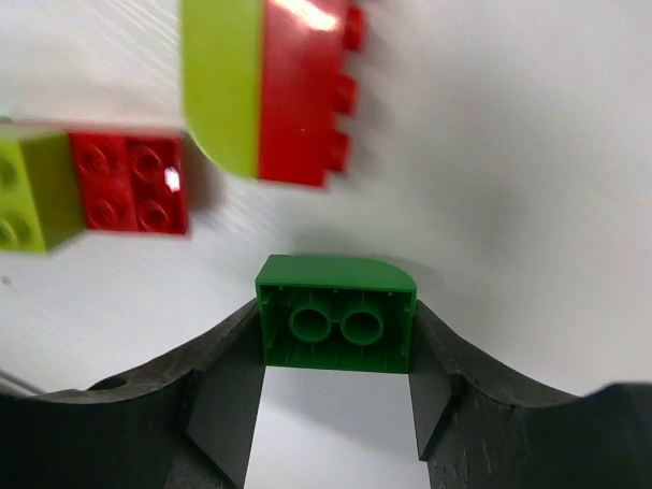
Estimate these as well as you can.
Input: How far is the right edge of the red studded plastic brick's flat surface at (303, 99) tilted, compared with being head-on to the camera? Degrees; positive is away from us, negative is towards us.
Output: -6
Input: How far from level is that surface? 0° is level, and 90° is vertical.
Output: 2 degrees
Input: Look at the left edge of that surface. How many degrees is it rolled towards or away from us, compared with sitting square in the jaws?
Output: towards us by 1 degree
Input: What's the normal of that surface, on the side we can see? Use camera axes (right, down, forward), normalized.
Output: [-0.06, 0.38, -0.92]
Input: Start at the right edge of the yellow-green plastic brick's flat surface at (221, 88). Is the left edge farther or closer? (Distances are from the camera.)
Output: farther
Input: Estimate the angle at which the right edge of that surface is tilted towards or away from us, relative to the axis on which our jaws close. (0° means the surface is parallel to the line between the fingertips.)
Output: towards us by 1 degree
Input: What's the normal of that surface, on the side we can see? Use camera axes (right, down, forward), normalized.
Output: [-0.09, 0.38, -0.92]
